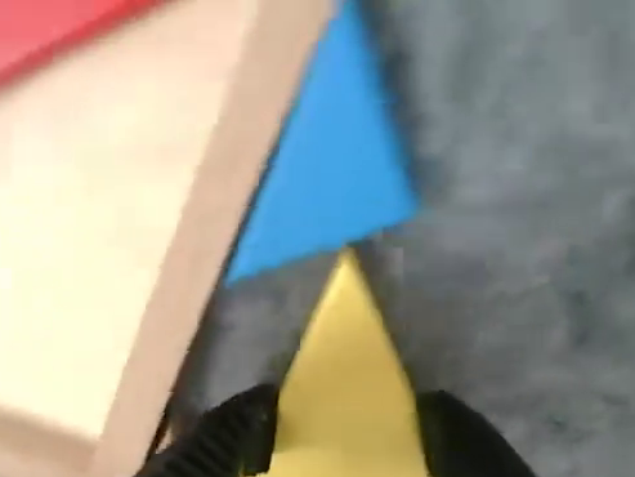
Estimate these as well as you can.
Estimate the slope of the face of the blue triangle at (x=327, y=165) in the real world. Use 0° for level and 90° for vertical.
6 degrees.
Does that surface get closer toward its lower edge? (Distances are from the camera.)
No.
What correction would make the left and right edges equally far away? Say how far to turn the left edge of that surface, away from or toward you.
Turn it toward me by 6 degrees.
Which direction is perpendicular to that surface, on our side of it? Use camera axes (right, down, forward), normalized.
x=-0.12, y=0.33, z=-0.94
